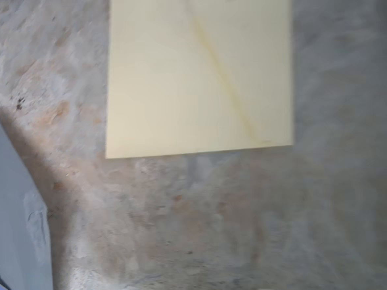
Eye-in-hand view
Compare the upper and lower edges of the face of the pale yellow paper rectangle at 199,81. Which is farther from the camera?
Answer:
Upper
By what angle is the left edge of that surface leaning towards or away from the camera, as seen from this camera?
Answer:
Towards by 7 degrees
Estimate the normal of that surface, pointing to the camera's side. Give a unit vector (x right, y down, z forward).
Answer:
(0.13, -0.32, -0.94)
